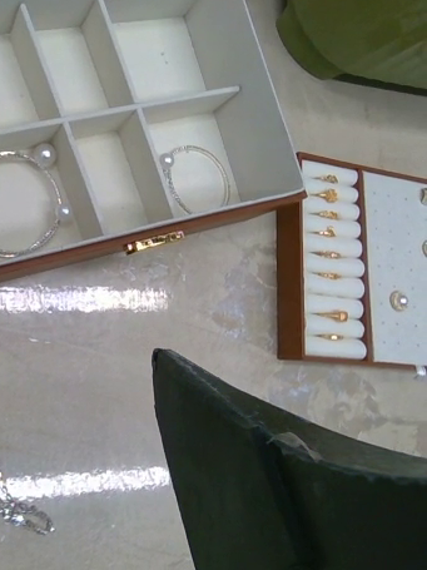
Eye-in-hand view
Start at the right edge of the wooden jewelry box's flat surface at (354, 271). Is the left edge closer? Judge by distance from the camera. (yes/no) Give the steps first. Normal (right, down, forward): [0.55, -0.13, -0.82]
Result: yes
